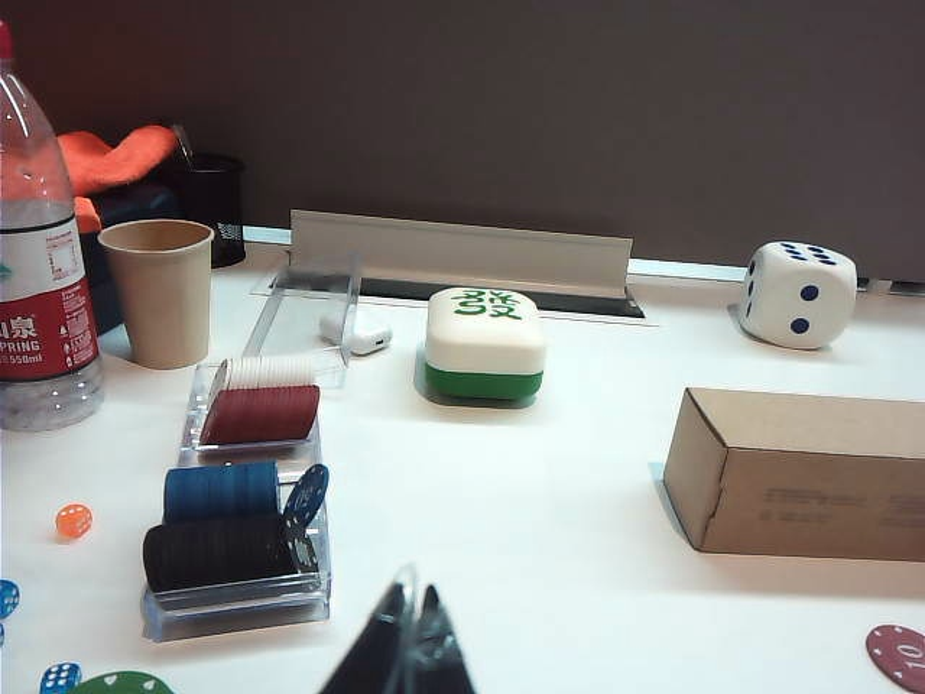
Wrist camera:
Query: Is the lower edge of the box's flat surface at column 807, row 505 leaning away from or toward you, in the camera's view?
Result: away
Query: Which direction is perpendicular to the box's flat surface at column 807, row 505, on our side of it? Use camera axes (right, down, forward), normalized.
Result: (0.02, 0.39, -0.92)
